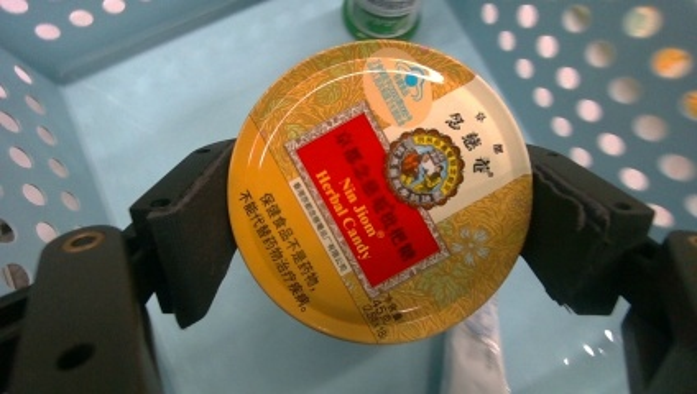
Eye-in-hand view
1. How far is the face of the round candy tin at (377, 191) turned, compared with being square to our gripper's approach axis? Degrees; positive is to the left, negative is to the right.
0
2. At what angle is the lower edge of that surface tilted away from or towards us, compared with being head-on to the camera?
0°.
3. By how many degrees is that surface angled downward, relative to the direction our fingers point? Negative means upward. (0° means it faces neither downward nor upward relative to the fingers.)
-17
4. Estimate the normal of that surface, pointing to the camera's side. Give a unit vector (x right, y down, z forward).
[-0.01, 0.01, -1.00]
